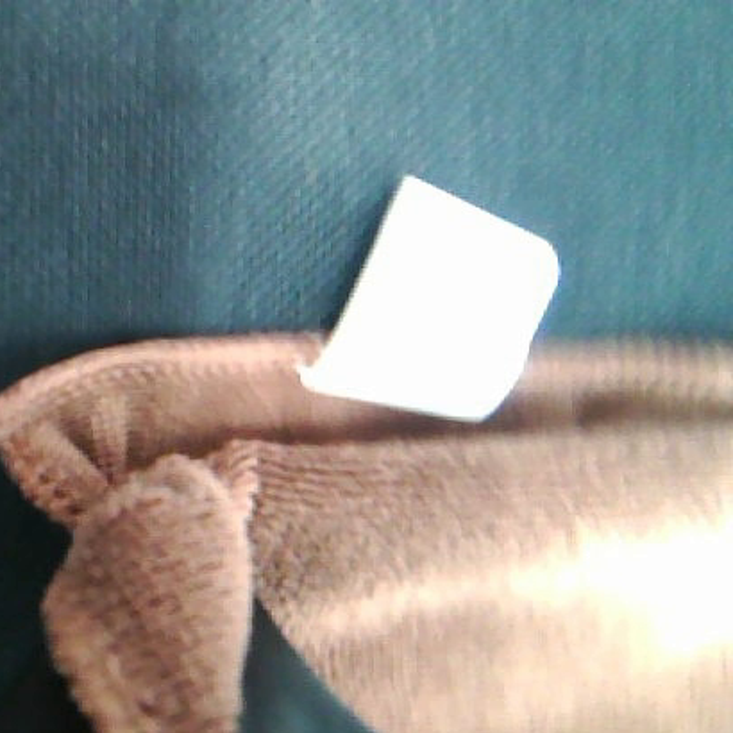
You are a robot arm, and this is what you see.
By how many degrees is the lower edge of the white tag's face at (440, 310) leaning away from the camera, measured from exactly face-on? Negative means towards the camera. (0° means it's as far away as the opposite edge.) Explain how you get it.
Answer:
Normal (right, down, forward): (0.51, 0.11, -0.85)
Result: 4
